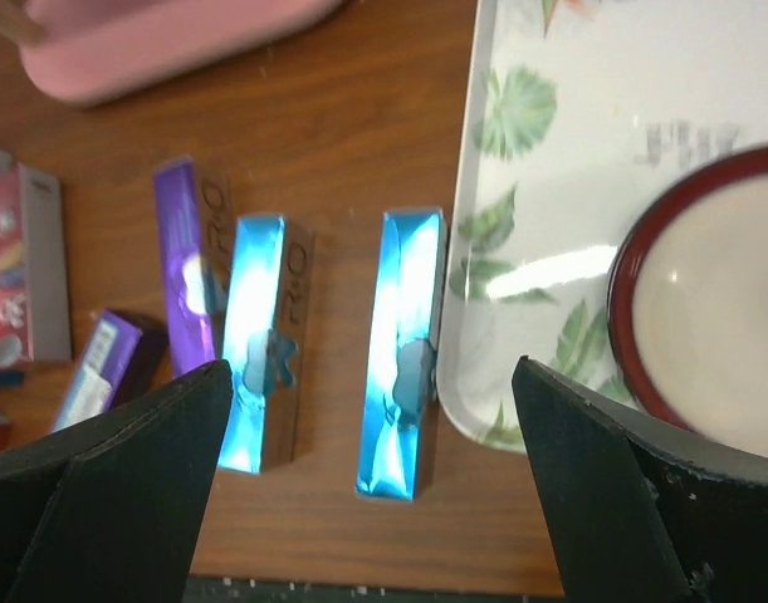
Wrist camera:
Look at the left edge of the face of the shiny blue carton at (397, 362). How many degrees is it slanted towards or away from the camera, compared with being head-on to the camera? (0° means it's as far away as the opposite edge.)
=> away by 15 degrees
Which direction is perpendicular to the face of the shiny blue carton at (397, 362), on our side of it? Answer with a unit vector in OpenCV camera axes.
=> [-0.28, -0.15, -0.95]
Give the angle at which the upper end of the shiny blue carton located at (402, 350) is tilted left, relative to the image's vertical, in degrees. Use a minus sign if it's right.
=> -6
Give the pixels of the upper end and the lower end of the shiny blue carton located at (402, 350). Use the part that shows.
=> (418, 207) and (386, 498)
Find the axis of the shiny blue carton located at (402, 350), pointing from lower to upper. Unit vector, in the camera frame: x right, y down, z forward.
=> [0.11, -0.99, 0.11]
